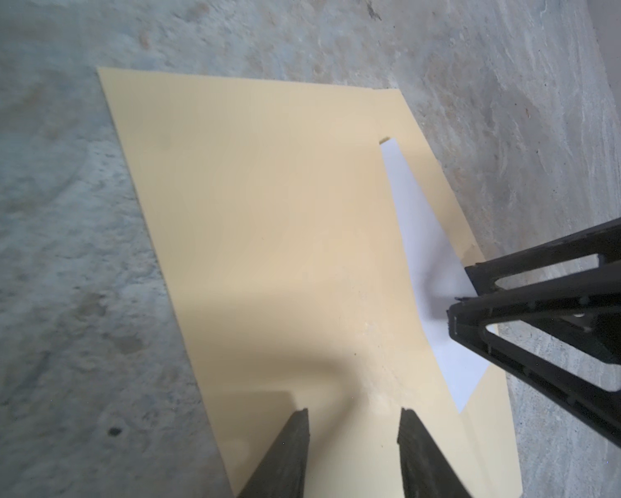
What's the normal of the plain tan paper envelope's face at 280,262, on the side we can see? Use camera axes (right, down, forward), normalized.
(0.39, -0.22, -0.89)

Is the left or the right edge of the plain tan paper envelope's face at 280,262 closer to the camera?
left

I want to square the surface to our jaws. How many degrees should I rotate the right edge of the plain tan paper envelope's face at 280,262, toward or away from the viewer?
turn it toward the viewer by 31 degrees

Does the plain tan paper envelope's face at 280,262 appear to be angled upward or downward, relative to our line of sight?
up

